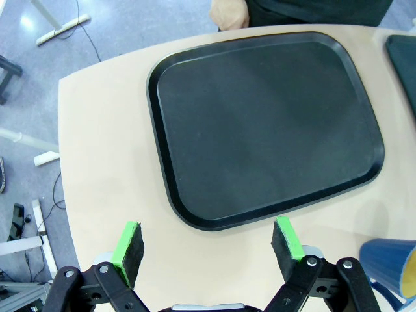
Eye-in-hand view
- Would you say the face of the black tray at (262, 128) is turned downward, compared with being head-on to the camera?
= no
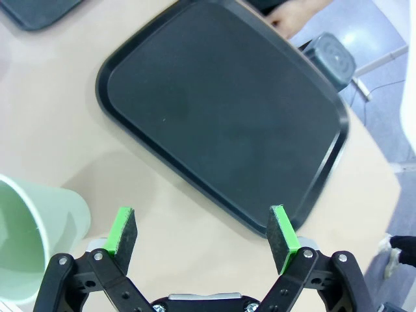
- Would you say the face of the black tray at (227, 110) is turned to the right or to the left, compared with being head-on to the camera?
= right
